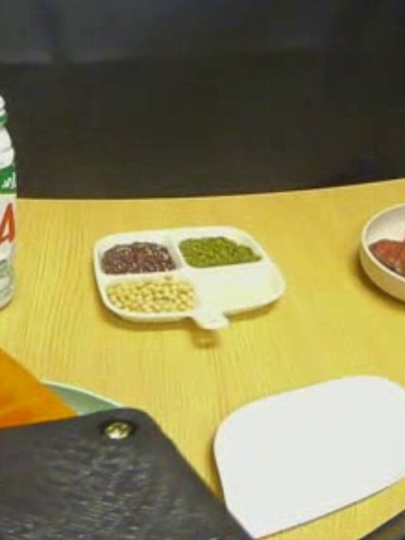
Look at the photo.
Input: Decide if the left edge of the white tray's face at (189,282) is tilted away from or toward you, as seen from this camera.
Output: Toward me.
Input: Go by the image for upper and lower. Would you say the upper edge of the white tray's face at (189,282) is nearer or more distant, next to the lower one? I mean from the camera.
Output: More distant.
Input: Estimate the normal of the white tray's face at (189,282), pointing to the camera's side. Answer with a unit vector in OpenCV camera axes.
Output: x=0.13, y=-0.83, z=-0.55
